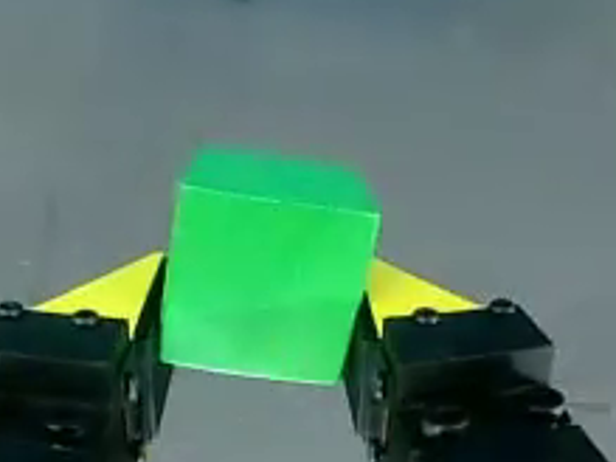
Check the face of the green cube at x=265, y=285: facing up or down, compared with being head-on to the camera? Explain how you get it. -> Normal (right, down, forward): (0.05, 0.37, -0.93)
Result: down
